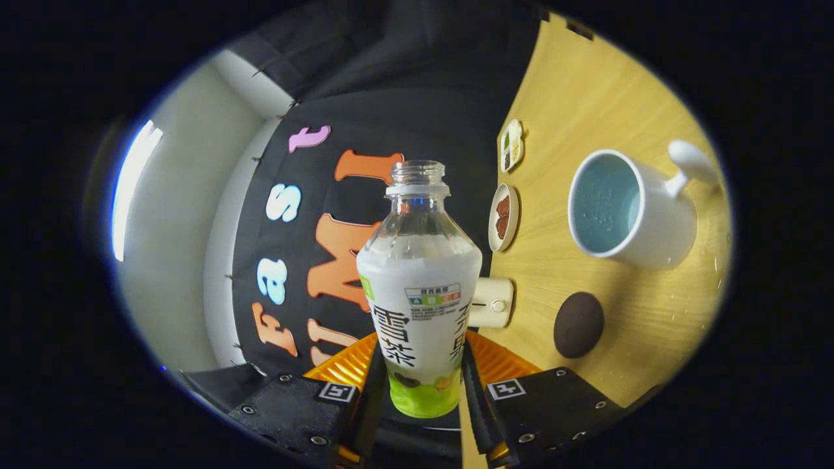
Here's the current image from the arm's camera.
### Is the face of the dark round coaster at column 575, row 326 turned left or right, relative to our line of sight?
Left.

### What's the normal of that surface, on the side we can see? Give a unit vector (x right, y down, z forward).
(-0.99, -0.14, 0.10)

